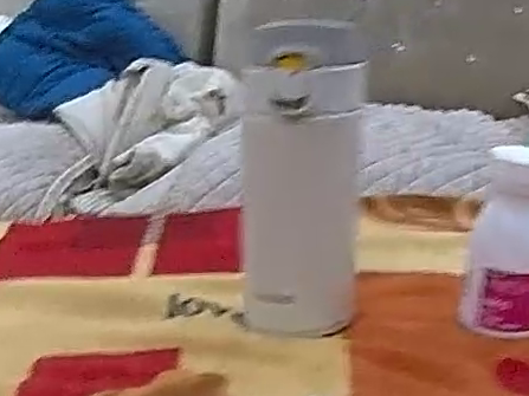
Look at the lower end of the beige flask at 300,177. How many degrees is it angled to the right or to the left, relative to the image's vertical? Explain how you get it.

Ends: lower 300,338; upper 308,19
Result: left by 2 degrees

